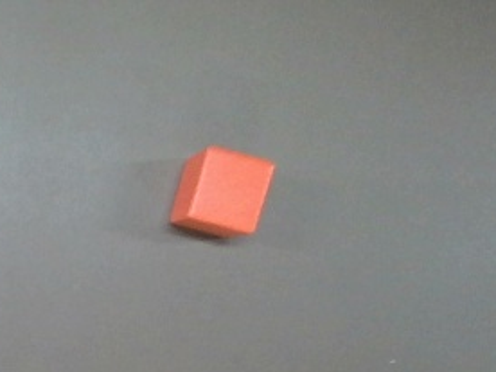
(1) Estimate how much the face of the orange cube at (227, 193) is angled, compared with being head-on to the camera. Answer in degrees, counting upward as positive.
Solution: 5
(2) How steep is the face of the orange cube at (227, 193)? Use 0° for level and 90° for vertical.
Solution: 1 degree
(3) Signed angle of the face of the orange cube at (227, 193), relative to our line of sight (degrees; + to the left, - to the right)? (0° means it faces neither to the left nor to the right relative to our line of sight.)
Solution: -19
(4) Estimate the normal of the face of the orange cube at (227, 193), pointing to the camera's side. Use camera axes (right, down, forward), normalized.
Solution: x=0.35, y=-0.09, z=-0.93
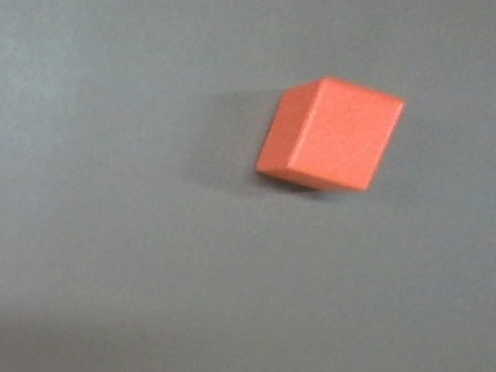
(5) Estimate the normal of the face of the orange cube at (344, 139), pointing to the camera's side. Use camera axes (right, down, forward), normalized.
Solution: x=0.35, y=0.04, z=-0.94
